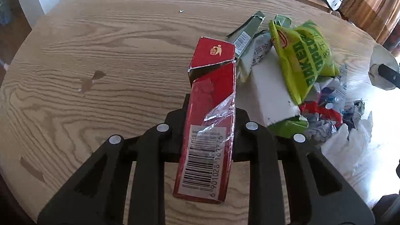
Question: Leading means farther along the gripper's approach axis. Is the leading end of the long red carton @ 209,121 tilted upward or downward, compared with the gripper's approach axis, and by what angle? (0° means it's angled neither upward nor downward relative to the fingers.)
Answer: 38° up

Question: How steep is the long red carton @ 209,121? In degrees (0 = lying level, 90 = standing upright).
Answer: 3°

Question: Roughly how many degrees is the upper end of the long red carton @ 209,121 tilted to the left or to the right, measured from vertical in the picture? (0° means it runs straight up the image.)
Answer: 7° right

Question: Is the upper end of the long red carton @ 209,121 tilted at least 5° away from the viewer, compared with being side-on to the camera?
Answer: yes

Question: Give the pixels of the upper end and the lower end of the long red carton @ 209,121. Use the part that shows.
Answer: 218,38 and 198,201

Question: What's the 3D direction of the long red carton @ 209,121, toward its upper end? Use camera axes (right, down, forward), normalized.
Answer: x=0.14, y=-0.95, z=0.29

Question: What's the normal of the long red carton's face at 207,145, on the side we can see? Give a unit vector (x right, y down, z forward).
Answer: x=-0.03, y=-0.32, z=-0.95

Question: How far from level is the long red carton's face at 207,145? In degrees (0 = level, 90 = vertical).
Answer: 6°

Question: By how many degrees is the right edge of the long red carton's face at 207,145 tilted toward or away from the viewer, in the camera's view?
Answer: 0°

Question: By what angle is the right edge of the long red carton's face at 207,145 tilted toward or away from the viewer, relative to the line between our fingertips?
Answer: 1° toward

